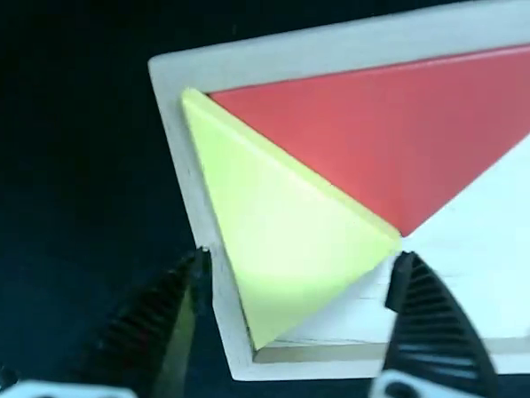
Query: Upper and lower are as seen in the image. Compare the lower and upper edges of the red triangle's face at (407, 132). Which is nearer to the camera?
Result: the upper edge
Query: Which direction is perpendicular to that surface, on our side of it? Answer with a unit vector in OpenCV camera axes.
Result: [-0.01, 0.49, -0.87]
